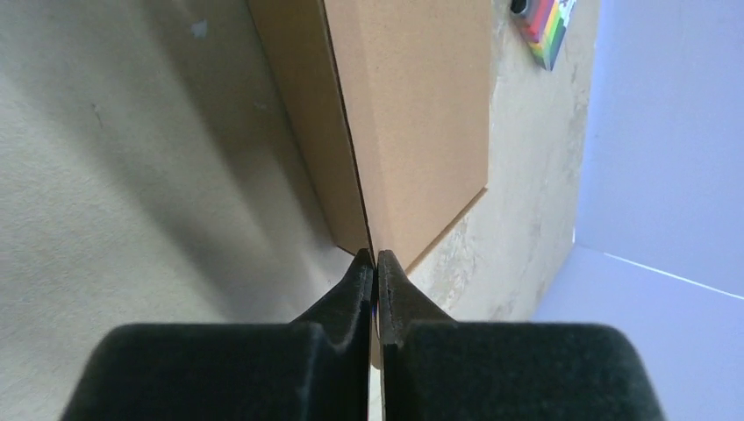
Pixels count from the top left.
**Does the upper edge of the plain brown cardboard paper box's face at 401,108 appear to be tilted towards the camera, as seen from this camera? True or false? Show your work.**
Normal (right, down, forward): (0.76, 0.25, -0.60)
Result: True

